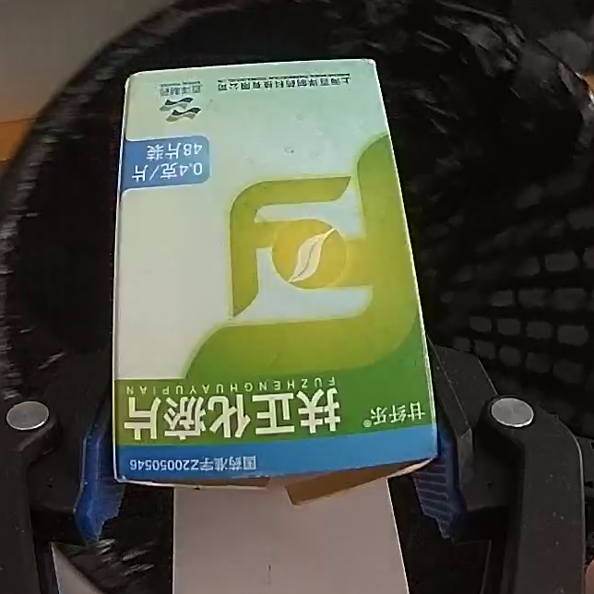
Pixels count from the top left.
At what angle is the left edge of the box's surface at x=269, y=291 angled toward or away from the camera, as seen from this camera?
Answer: 0°
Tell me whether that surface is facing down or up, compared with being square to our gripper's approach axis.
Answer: up
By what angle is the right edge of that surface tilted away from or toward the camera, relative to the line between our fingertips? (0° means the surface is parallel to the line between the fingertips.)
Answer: 1° toward the camera
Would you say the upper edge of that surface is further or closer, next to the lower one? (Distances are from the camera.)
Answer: further
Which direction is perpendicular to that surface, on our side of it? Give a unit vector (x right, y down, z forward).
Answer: (0.04, -0.27, -0.96)
